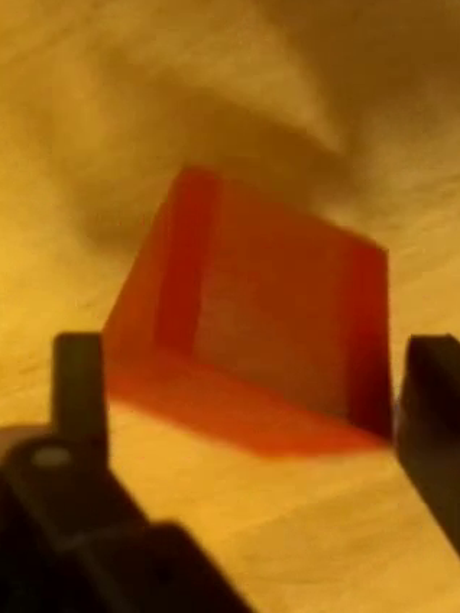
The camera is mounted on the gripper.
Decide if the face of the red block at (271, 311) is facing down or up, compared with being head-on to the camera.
Up

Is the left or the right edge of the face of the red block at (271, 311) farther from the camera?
Right

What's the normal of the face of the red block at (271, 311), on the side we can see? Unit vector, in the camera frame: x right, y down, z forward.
(0.48, -0.53, -0.70)

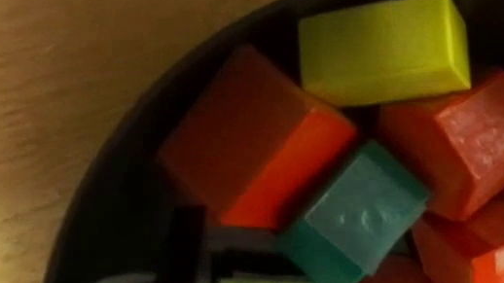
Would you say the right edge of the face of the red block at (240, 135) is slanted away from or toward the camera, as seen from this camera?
Toward

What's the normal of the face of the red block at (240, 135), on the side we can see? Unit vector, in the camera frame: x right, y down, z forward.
(-0.39, -0.11, -0.92)

